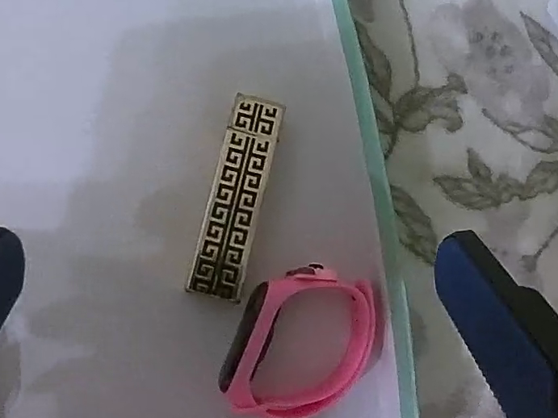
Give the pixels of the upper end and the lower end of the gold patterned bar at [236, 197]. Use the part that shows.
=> [257, 97] and [213, 297]
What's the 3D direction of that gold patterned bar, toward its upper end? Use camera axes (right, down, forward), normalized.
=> x=0.19, y=-0.97, z=0.18
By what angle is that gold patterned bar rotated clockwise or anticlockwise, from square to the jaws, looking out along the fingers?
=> Clockwise by 16 deg
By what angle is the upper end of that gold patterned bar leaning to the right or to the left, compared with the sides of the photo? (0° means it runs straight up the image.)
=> To the right by 13 deg
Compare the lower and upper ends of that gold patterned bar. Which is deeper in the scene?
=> The upper end
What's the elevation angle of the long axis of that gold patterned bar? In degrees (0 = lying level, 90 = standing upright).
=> 0 deg
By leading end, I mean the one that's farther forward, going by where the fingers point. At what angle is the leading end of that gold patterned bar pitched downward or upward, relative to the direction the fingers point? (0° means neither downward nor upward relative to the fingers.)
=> Upward by 52 deg
